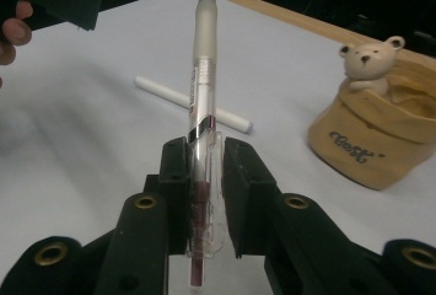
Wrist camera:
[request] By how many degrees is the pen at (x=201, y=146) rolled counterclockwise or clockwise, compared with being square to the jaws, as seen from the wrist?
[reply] Clockwise by 3°
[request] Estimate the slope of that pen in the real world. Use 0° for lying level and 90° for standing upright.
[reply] 23°
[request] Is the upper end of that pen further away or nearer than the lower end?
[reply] Further away
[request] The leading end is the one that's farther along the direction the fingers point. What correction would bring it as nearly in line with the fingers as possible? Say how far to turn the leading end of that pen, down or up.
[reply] Turn it down by 54°
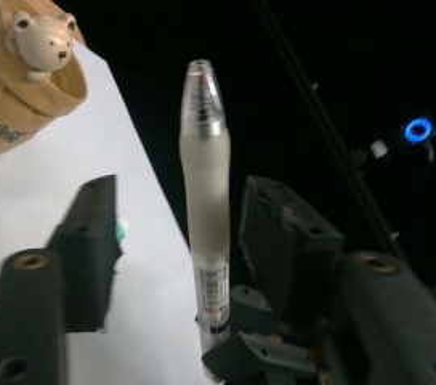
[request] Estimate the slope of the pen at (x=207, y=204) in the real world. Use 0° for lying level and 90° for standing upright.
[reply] 24°
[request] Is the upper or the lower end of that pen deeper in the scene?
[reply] Lower
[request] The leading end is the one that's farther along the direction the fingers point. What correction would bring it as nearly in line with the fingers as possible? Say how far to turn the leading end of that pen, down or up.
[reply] Turn it up by 71°
